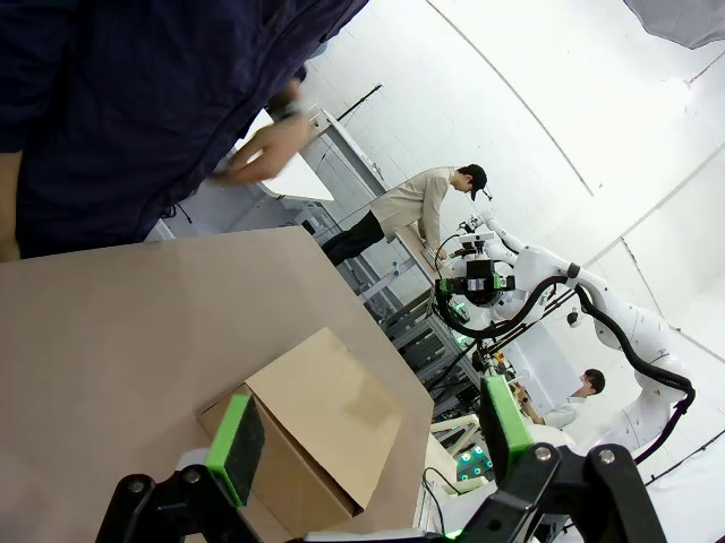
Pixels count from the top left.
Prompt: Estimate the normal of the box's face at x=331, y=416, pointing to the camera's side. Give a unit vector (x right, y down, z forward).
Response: x=0.75, y=-0.62, z=-0.25

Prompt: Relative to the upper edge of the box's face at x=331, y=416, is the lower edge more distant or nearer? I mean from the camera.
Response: Nearer.

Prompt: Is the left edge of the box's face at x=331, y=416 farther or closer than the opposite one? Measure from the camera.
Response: Closer.

